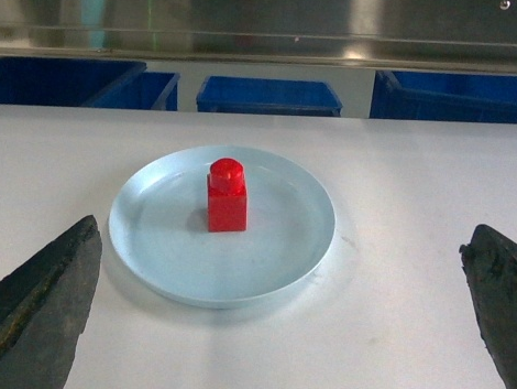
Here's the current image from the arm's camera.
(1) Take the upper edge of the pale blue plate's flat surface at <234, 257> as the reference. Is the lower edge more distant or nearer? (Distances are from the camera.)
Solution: nearer
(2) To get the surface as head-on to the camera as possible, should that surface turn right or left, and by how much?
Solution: 0°
